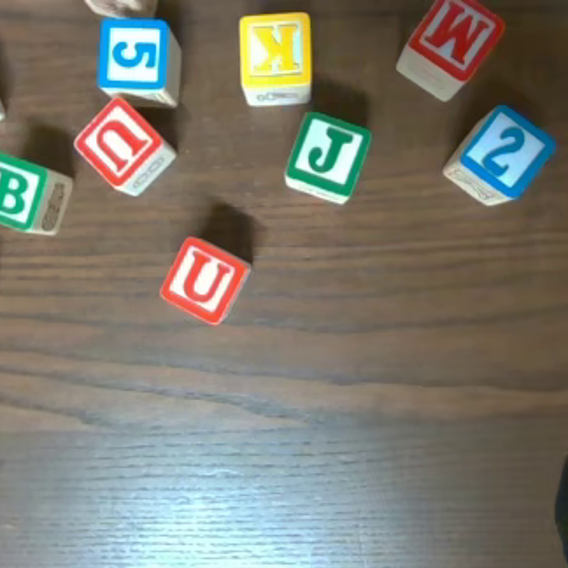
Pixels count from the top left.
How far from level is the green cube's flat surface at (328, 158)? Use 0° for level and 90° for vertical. 1 deg.
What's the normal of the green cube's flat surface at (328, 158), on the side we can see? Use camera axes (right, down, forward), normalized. (-0.03, 0.03, -1.00)
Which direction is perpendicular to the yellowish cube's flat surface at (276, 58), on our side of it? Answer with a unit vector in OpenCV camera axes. (-0.03, 0.05, -1.00)
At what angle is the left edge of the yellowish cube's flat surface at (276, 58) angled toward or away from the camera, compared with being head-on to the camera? Away from the camera by 3 deg.
